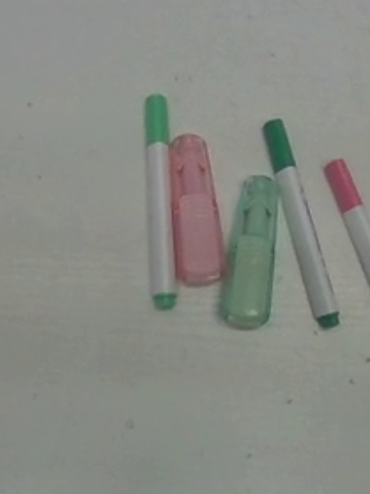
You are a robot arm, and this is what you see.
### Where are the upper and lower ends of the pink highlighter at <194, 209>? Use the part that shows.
<187, 133> and <201, 284>

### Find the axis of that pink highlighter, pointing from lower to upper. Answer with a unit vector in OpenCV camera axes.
[-0.08, -0.96, 0.28]

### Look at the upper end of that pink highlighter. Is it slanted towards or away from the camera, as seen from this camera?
Away

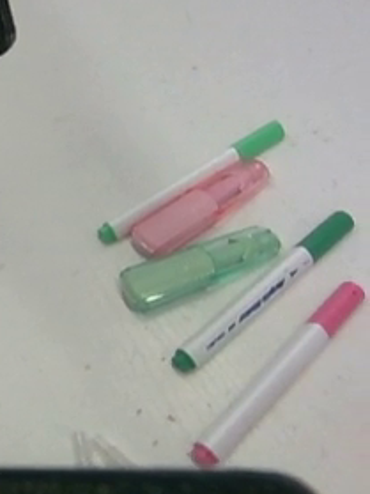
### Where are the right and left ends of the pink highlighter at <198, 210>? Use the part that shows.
<265, 166> and <136, 250>

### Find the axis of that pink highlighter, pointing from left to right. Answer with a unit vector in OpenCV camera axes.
[0.76, -0.55, 0.36]

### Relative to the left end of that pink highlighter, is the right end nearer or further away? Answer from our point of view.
Further away

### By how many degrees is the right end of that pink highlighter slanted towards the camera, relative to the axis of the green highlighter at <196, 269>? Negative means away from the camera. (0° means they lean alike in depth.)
-7

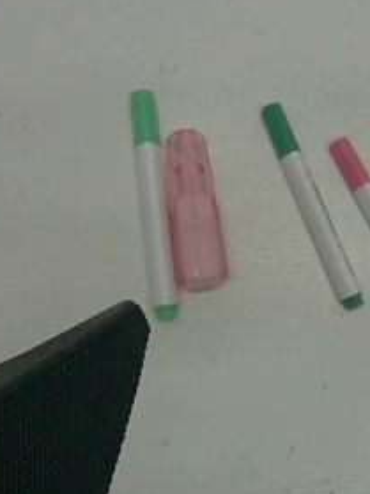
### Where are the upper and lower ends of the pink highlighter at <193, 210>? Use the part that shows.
<184, 129> and <203, 290>

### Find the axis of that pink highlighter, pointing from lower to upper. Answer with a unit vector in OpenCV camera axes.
[-0.11, -0.97, 0.21]

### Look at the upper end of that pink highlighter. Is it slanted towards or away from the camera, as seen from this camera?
Away

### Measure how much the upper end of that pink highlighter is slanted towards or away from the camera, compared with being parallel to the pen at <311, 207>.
Away by 4 degrees

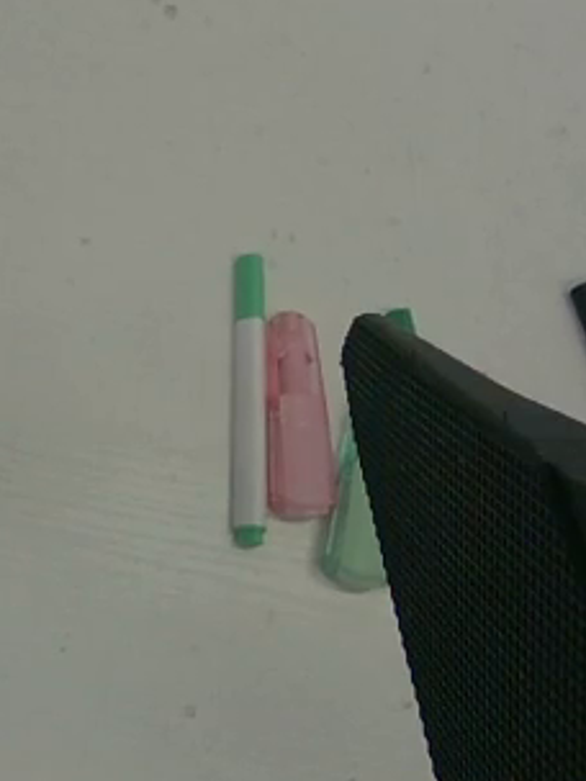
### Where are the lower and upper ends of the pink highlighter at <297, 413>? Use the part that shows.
<302, 517> and <291, 311>

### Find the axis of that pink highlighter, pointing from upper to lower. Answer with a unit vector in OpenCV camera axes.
[0.03, 0.94, -0.33]

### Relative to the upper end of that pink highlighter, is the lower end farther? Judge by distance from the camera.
No

